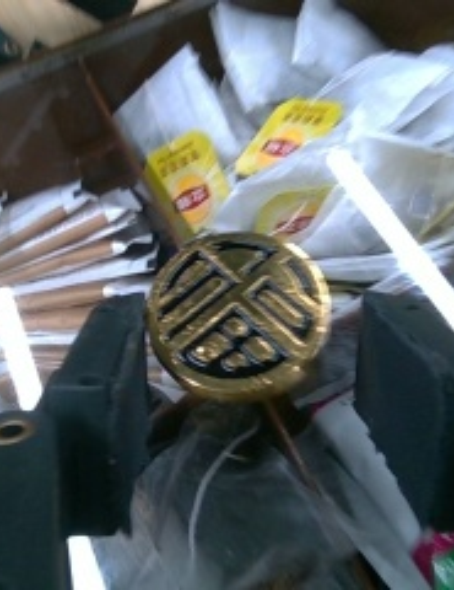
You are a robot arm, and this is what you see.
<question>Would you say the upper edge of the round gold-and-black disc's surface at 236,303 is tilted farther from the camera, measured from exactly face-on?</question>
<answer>Yes</answer>
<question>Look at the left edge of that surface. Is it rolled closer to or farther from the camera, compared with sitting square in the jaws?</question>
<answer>Farther from the camera</answer>
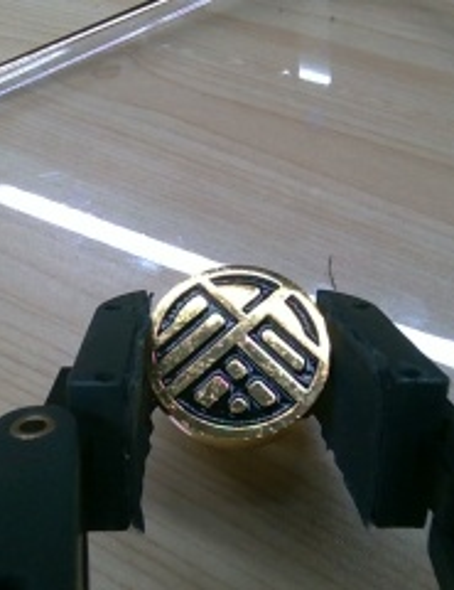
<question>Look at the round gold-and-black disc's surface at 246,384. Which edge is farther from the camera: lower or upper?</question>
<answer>The upper edge</answer>
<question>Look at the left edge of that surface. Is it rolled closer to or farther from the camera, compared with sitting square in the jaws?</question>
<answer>Farther from the camera</answer>
